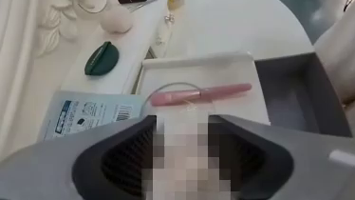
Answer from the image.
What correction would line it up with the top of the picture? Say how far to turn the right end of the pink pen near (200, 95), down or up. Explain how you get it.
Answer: Ends: right (251, 87); left (149, 100)
Result: Turn it down by 7 deg
